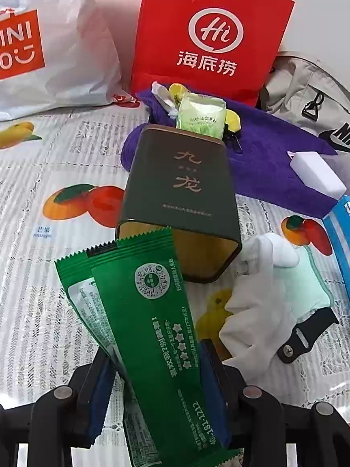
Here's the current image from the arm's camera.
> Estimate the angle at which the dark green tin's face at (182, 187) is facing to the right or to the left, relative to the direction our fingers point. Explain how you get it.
Normal (right, down, forward): (0.21, -0.59, -0.78)
Fingers: (-0.08, -0.07, 0.99)
Result: To the right by 10 deg.
